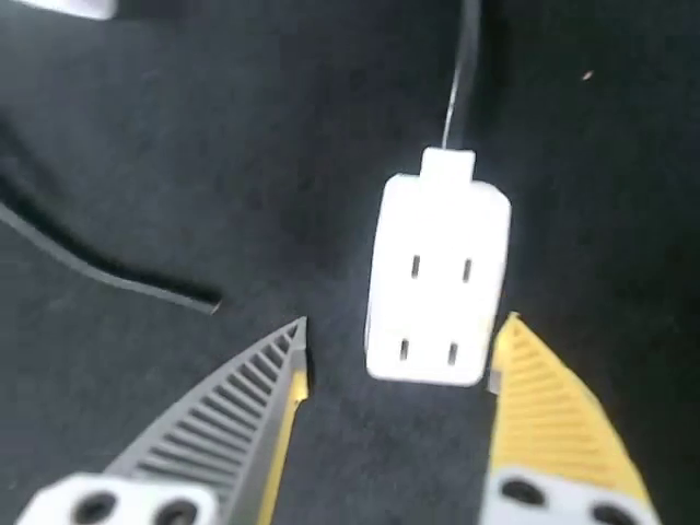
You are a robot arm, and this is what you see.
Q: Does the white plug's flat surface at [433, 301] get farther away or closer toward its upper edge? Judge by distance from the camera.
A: Closer
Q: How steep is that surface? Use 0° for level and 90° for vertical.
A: 4 degrees
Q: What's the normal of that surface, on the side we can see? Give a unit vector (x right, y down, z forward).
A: (-0.03, 0.26, -0.97)
